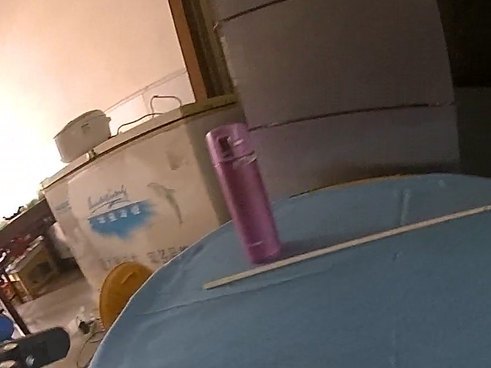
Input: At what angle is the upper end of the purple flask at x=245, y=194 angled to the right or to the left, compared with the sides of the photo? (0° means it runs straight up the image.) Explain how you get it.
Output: Ends: upper x=224, y=125; lower x=266, y=263
Result: To the left by 17 degrees.
